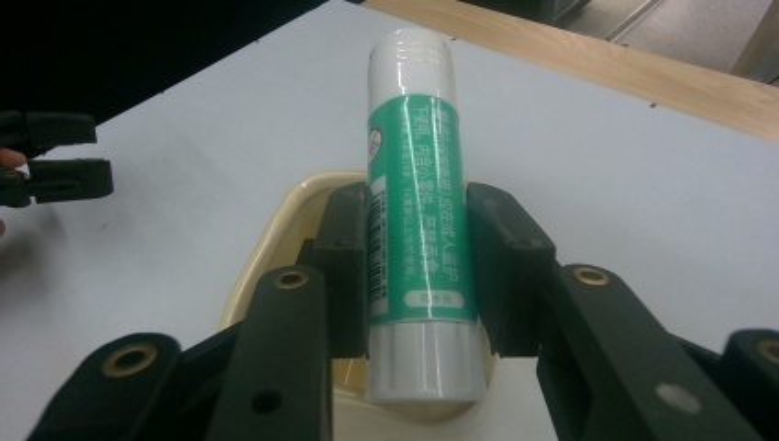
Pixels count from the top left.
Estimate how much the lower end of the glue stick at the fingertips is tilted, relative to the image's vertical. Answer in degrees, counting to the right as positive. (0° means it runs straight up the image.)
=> 1
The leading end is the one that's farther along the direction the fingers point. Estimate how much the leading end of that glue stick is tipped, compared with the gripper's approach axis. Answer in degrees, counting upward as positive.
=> 50
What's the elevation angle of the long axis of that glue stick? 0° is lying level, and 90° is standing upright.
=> 15°
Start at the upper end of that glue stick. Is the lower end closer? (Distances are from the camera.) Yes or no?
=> yes
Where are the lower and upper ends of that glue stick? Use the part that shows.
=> column 419, row 401 and column 415, row 29
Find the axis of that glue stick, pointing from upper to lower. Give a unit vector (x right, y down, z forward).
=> [-0.02, 0.92, -0.39]
